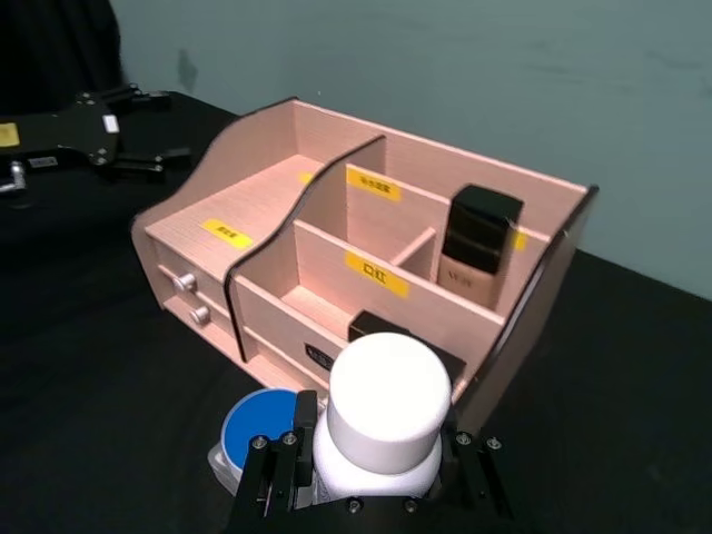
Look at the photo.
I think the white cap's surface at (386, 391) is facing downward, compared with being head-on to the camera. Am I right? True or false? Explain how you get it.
Normal (right, down, forward): (0.02, -0.75, -0.67)
Result: false
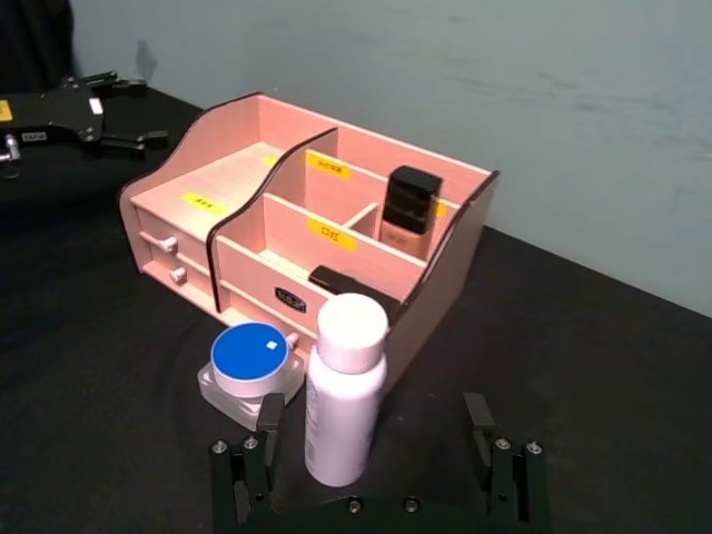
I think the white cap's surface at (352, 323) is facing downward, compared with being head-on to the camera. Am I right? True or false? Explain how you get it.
Normal (right, down, forward): (0.06, -0.67, -0.74)
Result: false
